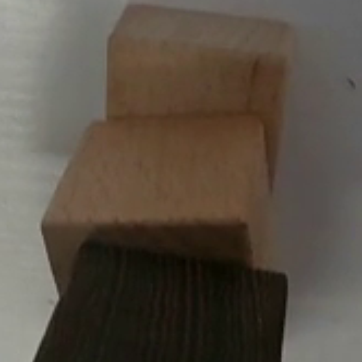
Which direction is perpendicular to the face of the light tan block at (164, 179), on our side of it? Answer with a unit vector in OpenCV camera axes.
[-0.13, -0.83, -0.55]
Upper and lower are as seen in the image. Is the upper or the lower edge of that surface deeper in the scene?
Upper.
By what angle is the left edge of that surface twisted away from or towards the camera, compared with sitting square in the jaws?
Away by 6 degrees.
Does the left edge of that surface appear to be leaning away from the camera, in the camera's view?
Yes.
